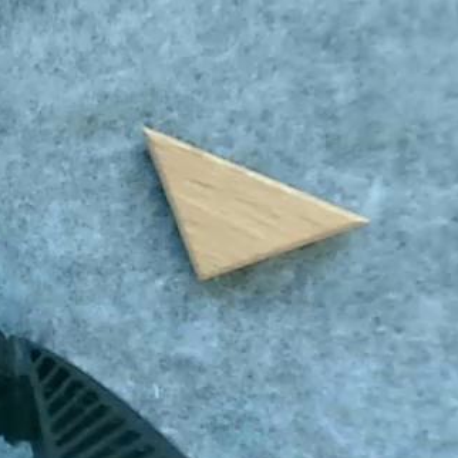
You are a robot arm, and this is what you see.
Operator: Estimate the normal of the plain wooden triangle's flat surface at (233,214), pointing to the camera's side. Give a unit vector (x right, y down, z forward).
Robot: x=0.05, y=-0.14, z=-0.99
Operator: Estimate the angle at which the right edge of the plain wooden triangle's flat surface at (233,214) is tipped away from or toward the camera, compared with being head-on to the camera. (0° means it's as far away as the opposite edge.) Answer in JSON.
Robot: {"direction": "away", "degrees": 3}
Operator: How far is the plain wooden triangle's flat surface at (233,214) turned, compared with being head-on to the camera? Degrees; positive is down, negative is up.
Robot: -9
